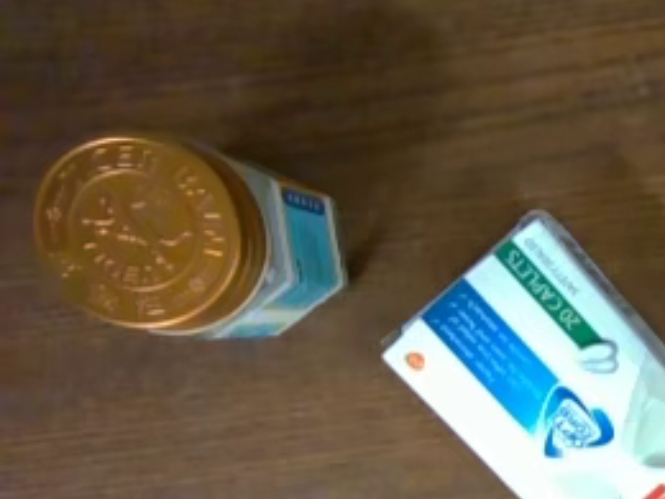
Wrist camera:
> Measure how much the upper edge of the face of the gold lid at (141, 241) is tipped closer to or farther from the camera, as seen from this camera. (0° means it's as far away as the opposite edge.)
2 deg farther from the camera.
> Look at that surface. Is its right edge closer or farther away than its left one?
Closer.
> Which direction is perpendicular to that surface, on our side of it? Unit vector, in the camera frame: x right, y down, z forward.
x=-0.40, y=-0.04, z=-0.91
